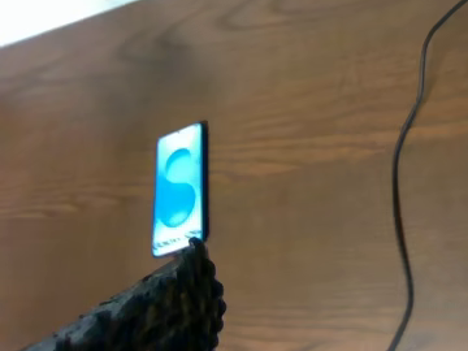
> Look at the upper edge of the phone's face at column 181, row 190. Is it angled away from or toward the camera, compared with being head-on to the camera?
away
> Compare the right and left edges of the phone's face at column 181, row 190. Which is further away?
left
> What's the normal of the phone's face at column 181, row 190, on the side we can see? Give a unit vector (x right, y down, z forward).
(-0.65, -0.25, -0.72)
